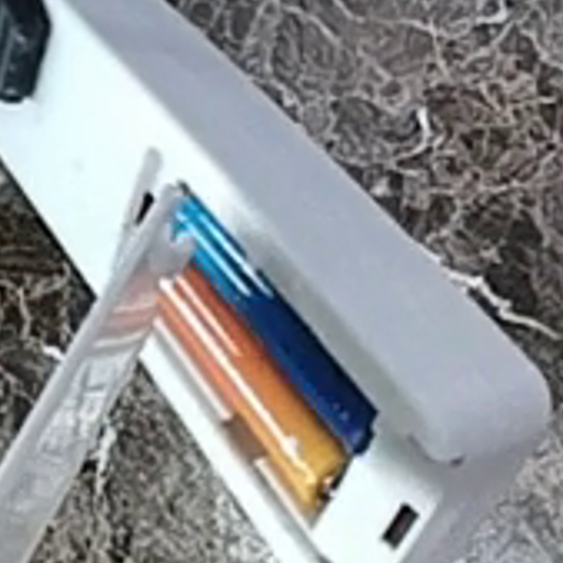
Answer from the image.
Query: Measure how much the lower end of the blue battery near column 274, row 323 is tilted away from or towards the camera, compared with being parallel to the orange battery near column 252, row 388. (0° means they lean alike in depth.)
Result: 0 degrees.
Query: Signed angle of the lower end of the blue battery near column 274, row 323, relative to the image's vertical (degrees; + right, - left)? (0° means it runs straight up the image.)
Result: 39
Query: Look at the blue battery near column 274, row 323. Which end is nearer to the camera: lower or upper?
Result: Lower.
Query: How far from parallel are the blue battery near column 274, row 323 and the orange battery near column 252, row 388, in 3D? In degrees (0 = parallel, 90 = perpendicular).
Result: 1 degree.
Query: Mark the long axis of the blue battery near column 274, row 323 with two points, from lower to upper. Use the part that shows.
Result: column 370, row 443 and column 176, row 204
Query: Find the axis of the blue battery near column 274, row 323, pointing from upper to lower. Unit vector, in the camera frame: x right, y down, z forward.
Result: x=0.56, y=0.65, z=-0.51
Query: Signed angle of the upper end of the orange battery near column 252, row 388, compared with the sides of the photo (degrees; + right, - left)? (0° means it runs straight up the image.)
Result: -38
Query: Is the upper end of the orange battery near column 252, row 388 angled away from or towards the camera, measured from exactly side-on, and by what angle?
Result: 28 degrees away.
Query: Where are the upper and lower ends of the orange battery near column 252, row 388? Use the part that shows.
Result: column 168, row 282 and column 335, row 494
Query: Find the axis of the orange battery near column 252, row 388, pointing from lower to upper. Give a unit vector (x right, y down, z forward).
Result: x=-0.57, y=-0.64, z=0.51
